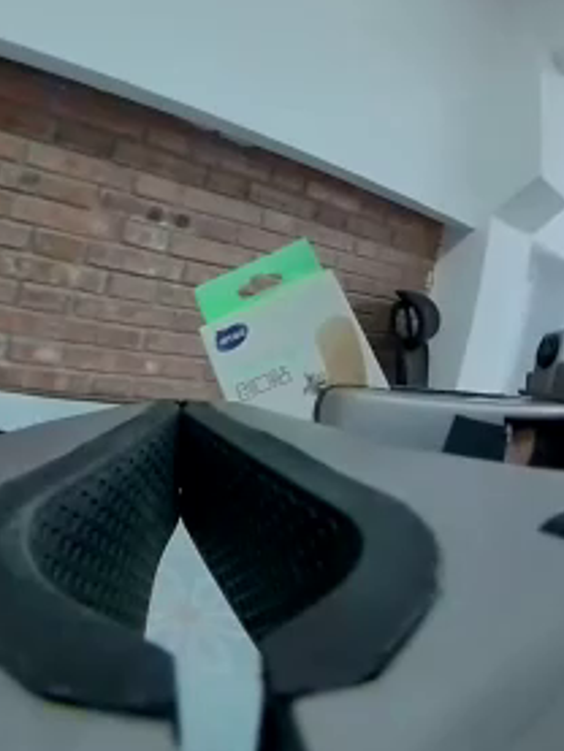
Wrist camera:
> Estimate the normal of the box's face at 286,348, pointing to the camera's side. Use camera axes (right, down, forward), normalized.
[-0.01, 0.00, -1.00]
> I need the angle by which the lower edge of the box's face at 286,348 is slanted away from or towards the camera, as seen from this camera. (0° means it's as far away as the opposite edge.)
4 degrees towards.
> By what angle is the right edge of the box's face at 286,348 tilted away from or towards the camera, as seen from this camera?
0 degrees.
